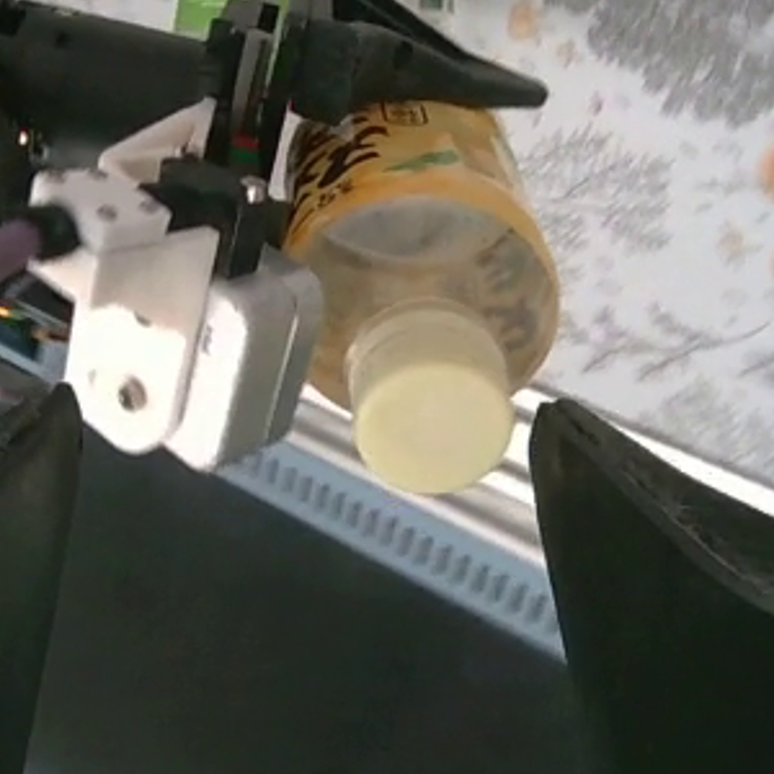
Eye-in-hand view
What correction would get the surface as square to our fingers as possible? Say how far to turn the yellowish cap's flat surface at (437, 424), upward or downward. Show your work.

Normal (right, down, forward): [-0.04, 0.44, -0.90]
Fingers: [-0.04, -0.82, 0.56]
Result: Turn it down by 29°

